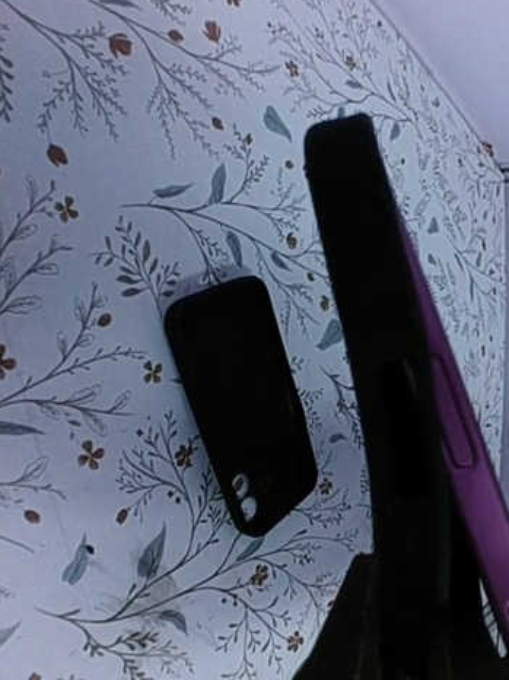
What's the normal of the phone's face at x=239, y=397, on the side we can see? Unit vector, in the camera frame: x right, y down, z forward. x=0.67, y=0.03, z=-0.74
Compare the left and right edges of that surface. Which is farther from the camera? the right edge
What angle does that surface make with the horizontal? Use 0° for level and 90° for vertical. 4 deg
